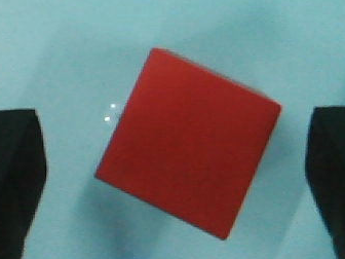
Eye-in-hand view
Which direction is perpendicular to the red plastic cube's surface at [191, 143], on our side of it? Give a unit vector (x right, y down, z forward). (-0.06, 0.08, -1.00)
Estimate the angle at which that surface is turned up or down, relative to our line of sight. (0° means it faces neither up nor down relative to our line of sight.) Down by 6°.
